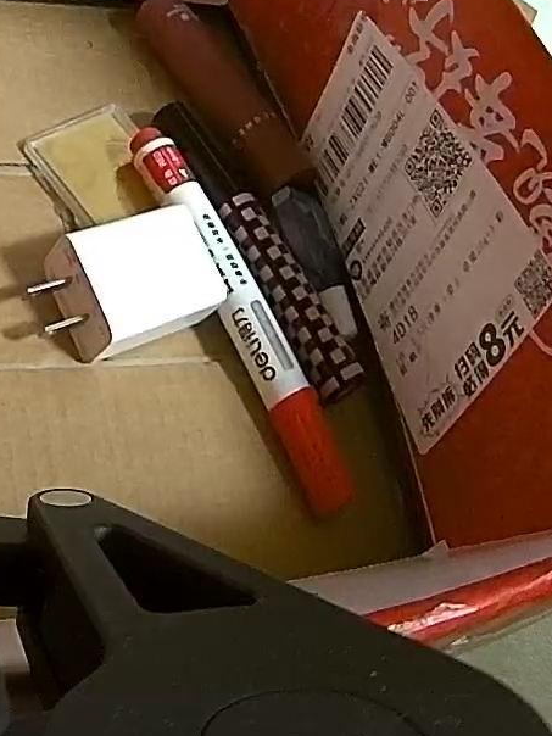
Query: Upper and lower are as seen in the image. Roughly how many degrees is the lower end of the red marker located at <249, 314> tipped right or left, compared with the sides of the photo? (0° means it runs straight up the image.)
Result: Right by 25 degrees
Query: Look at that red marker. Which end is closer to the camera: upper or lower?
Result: Lower
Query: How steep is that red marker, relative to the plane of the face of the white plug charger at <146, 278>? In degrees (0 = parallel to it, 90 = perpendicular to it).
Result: 6 degrees
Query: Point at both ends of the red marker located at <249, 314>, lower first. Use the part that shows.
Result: <333, 512> and <149, 124>
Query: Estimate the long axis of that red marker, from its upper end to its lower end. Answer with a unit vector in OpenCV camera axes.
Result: (0.44, 0.88, -0.20)
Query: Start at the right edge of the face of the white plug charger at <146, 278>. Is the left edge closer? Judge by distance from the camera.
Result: Yes
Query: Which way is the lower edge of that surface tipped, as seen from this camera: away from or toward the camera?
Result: Toward
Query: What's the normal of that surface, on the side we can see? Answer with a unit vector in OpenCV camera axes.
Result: (0.56, -0.34, -0.75)
